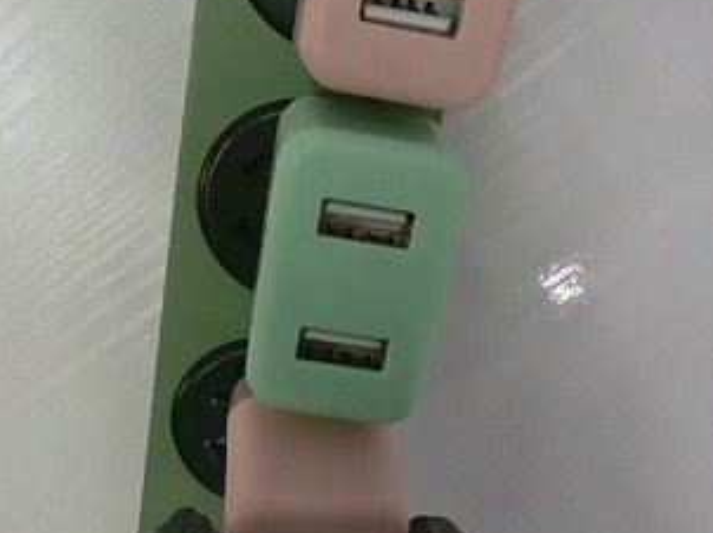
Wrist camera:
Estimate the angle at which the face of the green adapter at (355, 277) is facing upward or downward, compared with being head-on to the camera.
Downward by 16 degrees.

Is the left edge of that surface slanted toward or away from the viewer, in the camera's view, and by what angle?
Toward the viewer by 2 degrees.

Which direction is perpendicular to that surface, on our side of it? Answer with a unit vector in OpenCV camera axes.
(0.03, 0.26, -0.96)

